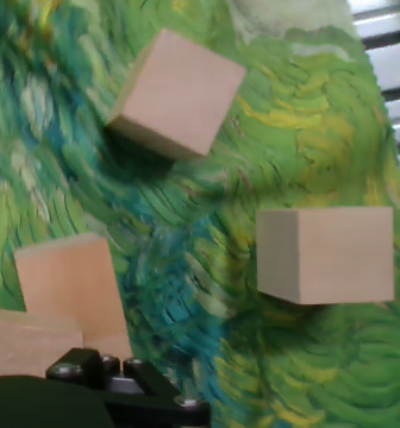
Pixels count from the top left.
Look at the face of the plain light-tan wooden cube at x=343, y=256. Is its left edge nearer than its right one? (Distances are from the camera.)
yes
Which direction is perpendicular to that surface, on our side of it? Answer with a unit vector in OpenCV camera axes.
[0.35, 0.01, -0.94]
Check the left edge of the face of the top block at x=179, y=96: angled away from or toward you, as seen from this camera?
toward
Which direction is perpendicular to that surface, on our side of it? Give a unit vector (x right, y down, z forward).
[0.36, 0.02, -0.93]
